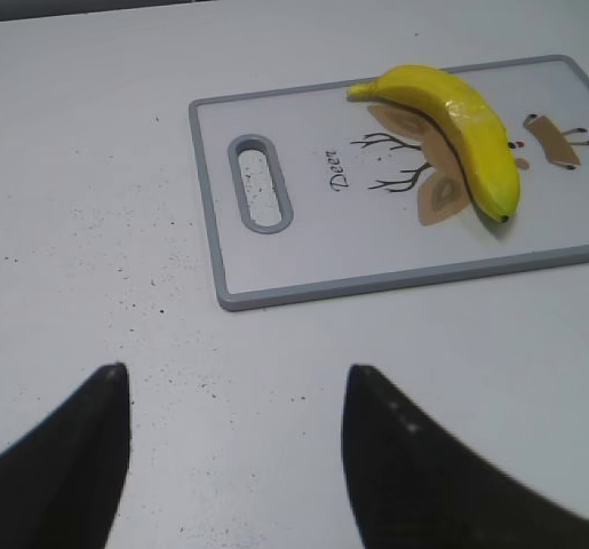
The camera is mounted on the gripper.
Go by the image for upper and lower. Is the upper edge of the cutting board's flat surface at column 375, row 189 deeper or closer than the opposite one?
deeper
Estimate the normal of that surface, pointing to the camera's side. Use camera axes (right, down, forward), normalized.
[0.04, -0.56, -0.83]
